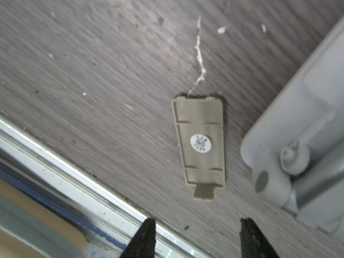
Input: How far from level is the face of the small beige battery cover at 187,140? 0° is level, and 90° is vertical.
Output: 0°.
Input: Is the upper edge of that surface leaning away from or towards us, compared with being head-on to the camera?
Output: Towards.
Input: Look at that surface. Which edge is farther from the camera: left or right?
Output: Left.
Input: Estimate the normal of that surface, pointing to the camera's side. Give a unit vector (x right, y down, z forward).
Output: x=-0.32, y=0.58, z=-0.75
